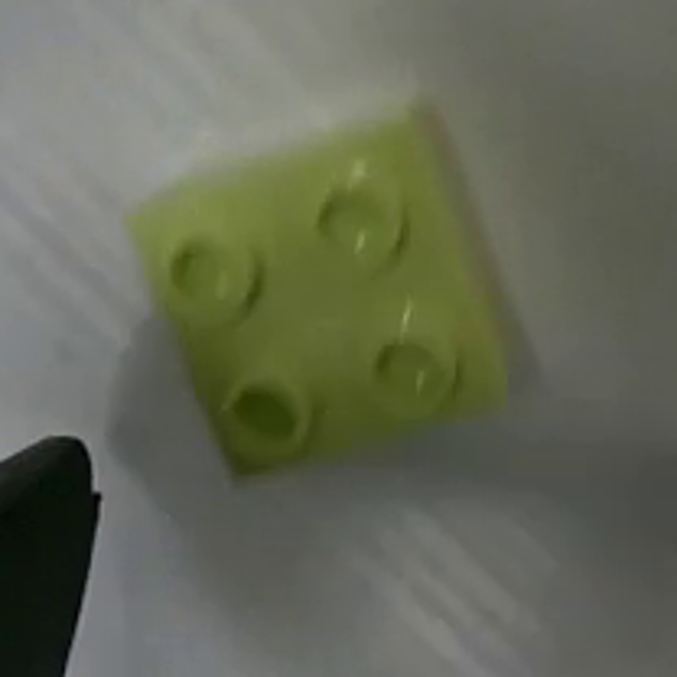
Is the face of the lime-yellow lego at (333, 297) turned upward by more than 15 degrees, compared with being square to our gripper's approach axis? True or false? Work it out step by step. Normal (right, down, forward): [-0.14, 0.32, -0.94]
Fingers: [0.05, -0.78, 0.63]
Result: true
